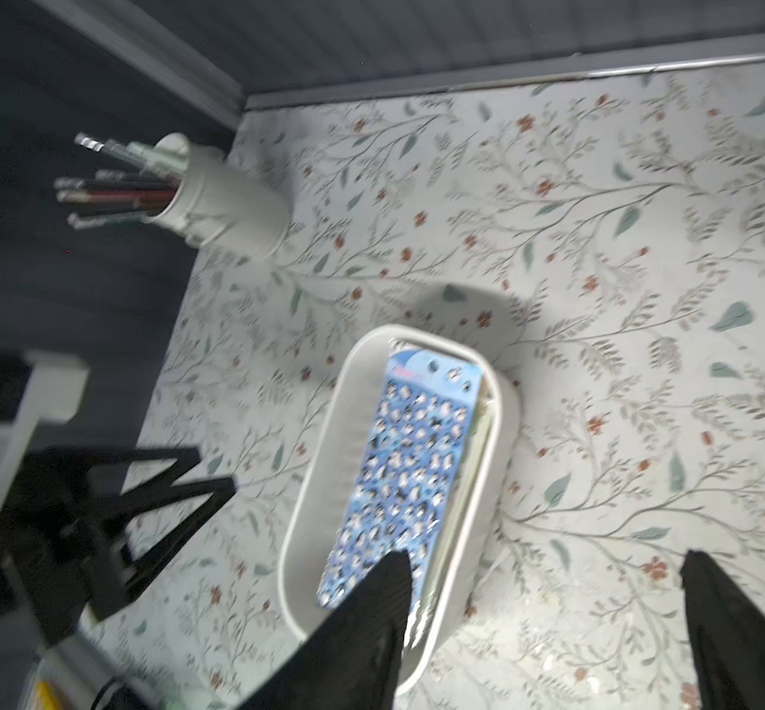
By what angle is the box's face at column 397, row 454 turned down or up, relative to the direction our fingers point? 38° up.
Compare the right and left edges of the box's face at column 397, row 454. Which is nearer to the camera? Right.
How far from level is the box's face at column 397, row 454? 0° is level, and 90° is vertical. 2°.
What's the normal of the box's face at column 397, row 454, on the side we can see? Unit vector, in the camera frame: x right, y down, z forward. x=-0.66, y=-0.19, z=-0.73
